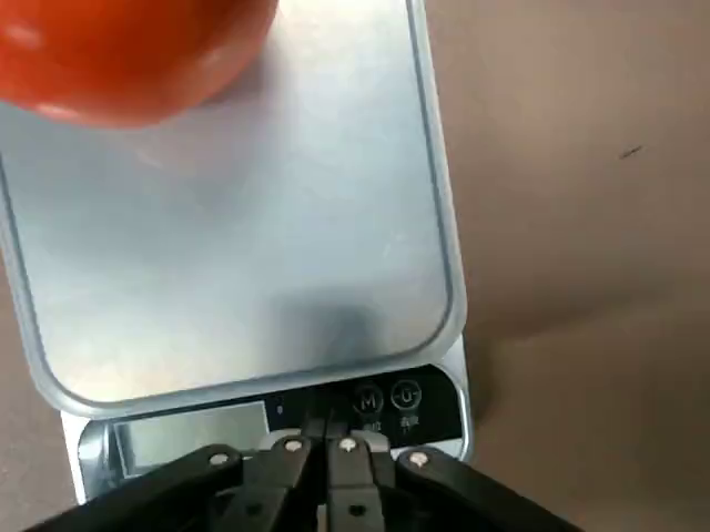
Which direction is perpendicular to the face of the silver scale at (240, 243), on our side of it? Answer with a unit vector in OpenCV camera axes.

x=0.06, y=0.04, z=-1.00

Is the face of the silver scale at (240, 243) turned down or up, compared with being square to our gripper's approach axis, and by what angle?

4° up

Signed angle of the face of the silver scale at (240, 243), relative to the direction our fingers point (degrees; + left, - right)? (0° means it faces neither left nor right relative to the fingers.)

-5

